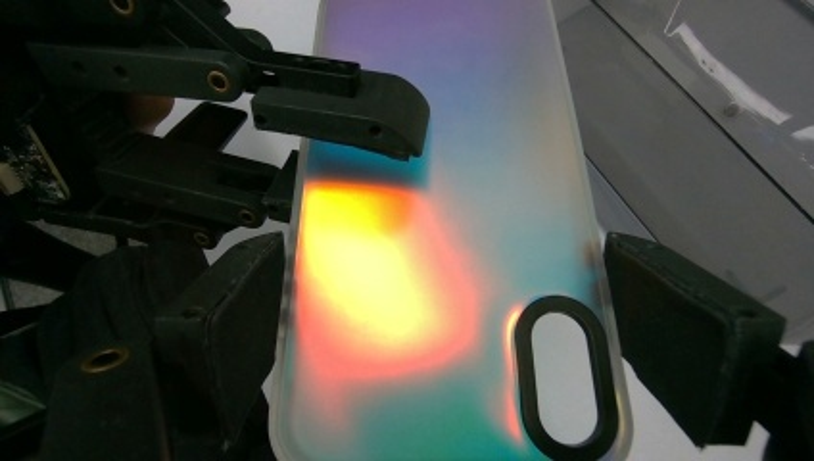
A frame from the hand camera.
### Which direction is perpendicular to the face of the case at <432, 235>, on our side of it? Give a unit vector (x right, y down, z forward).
(-0.04, -0.40, -0.92)

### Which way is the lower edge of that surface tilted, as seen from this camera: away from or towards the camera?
towards

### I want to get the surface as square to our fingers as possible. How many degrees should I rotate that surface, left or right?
turn it 4° right

